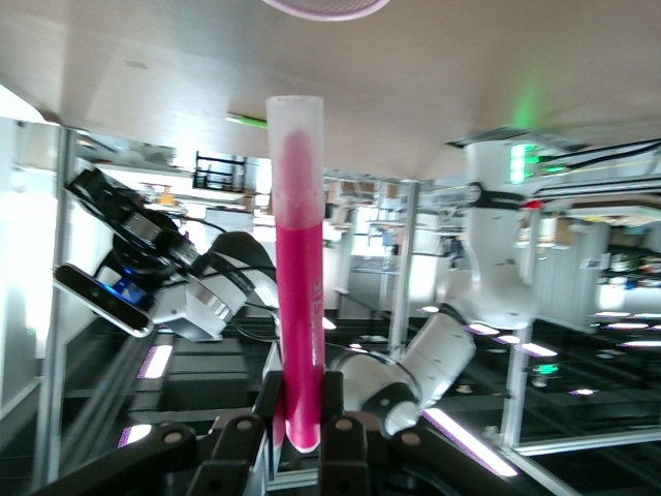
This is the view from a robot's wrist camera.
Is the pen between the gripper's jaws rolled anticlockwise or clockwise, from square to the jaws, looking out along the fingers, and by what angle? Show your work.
Ends: lower x=303, y=452; upper x=300, y=95
Axis, upper to lower (right, down, forward): [-0.02, 0.93, 0.37]
Fingers: [0.00, -0.11, 0.99]
Result: 2° clockwise.
